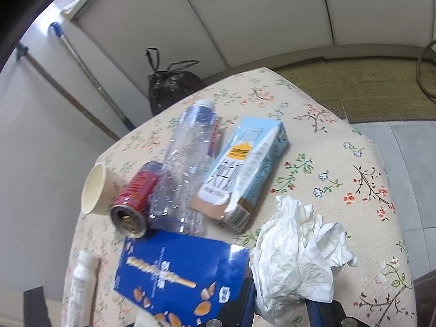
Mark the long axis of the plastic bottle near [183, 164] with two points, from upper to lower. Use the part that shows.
[208, 100] and [166, 231]
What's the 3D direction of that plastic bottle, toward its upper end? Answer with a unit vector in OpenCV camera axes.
(0.20, -0.83, 0.52)
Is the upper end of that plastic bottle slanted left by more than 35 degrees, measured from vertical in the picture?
nope
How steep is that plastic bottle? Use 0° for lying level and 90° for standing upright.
0 degrees
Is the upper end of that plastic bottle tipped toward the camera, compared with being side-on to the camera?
nope
